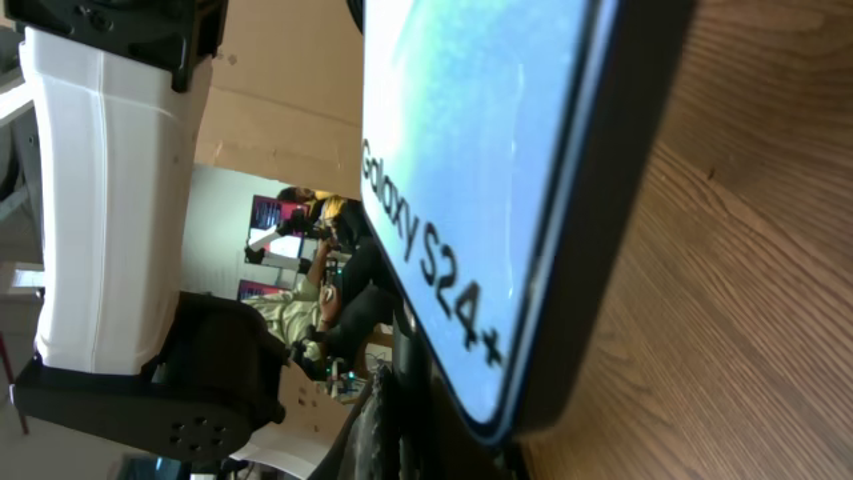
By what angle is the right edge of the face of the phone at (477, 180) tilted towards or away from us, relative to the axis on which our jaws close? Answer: Towards us by 69 degrees.
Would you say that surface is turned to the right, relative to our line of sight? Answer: No.
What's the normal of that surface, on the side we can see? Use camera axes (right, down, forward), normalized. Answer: [-0.94, 0.03, -0.35]
